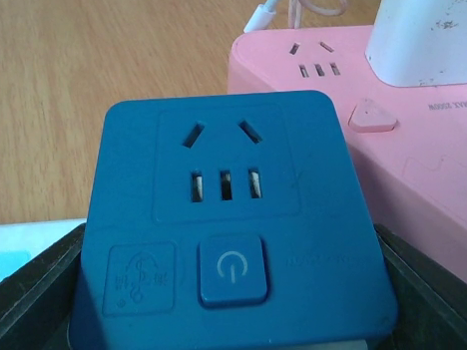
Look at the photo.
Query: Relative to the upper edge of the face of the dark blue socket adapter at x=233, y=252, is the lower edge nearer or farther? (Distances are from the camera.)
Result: nearer
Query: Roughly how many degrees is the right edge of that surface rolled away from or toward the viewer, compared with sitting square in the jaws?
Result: away by 1°
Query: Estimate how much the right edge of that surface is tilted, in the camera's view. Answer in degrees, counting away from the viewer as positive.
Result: 2
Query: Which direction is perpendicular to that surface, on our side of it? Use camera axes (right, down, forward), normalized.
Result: (0.02, -0.51, -0.86)
